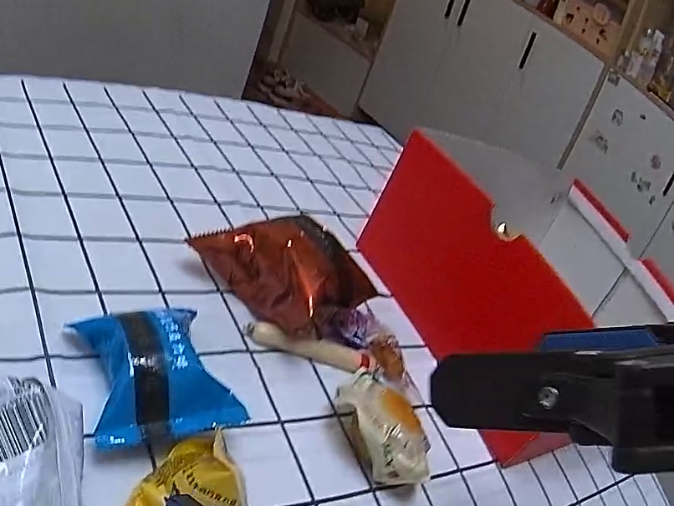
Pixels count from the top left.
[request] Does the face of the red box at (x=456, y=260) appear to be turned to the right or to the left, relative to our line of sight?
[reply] to the left
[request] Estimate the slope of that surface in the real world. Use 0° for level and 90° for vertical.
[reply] 90 degrees
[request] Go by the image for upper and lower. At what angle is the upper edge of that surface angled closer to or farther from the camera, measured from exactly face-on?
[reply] farther from the camera by 2 degrees
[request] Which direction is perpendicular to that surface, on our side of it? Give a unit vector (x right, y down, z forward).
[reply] x=-0.74, y=-0.02, z=-0.67
